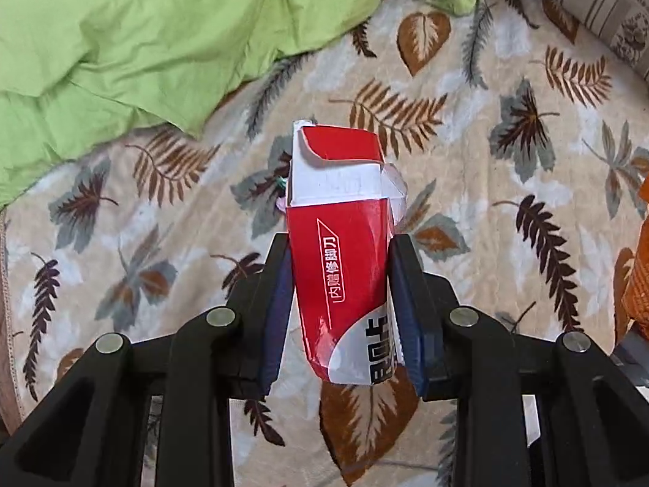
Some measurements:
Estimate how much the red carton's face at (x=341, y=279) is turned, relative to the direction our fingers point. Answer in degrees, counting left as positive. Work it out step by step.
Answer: Normal (right, down, forward): x=-0.07, y=0.16, z=-0.98
Fingers: x=0.03, y=-0.50, z=0.87
Result: 2
